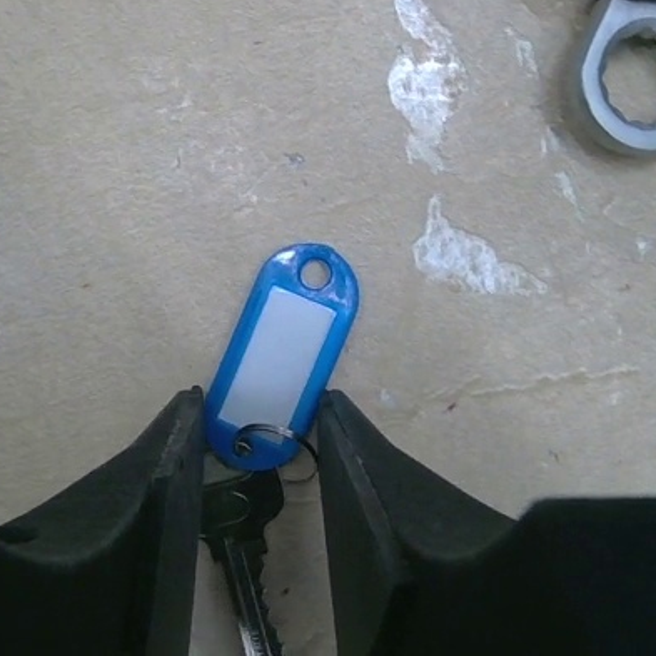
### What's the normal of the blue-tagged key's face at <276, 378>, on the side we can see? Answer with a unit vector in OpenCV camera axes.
(0.10, 0.02, -0.99)

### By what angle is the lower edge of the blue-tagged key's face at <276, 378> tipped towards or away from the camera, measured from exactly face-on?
5° away

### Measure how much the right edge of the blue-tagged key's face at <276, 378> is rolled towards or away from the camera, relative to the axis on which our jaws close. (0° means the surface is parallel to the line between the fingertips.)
1° away

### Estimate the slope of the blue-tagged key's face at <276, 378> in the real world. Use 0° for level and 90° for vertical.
2°

